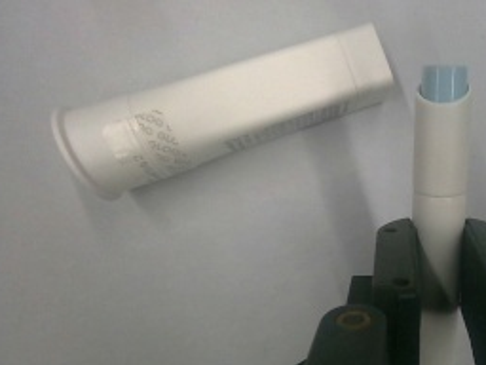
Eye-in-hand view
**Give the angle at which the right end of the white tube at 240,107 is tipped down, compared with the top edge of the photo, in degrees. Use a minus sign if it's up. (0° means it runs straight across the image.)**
-20

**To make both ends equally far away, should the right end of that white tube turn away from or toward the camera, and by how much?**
Turn it 1° away from the camera

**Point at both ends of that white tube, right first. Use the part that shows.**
385,54 and 72,169

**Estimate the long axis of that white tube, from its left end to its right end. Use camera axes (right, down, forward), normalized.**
[0.91, -0.40, -0.09]

